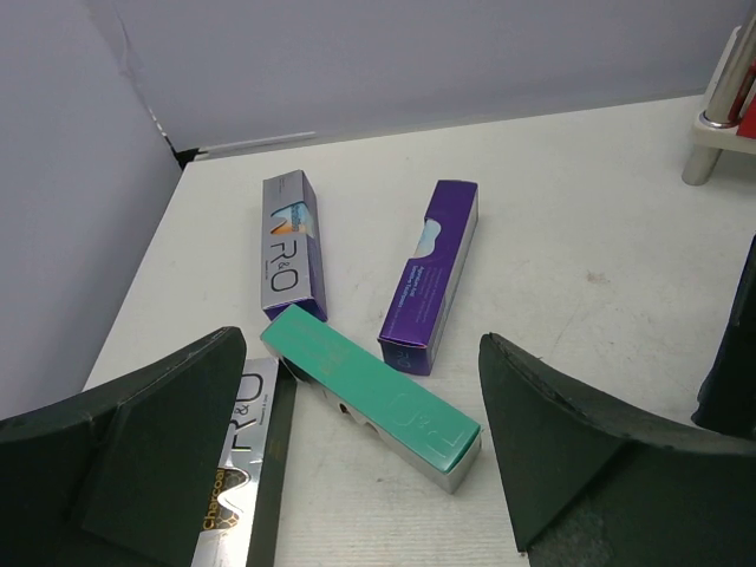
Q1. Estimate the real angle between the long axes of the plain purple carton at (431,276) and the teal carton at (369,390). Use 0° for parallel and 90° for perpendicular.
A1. 68 degrees

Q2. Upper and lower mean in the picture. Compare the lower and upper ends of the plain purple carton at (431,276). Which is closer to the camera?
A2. lower

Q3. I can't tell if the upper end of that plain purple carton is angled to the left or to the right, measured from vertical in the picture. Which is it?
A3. right

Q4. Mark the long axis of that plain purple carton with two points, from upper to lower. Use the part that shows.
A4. (463,180) and (399,370)

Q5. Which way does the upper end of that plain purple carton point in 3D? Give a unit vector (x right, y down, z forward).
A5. [0.32, -0.78, 0.54]

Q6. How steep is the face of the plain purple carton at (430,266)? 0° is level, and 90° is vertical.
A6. 2 degrees

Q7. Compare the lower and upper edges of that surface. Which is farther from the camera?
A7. upper

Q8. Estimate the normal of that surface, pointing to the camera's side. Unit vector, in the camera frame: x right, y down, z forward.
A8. [-0.15, -0.62, -0.77]

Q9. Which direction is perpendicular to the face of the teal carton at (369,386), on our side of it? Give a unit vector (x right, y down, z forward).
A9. [-0.20, -0.61, -0.77]

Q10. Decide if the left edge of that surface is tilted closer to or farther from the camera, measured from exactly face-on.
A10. farther

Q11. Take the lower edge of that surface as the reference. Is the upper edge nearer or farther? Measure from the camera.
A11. farther

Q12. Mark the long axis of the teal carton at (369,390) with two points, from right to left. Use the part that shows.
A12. (471,465) and (274,319)

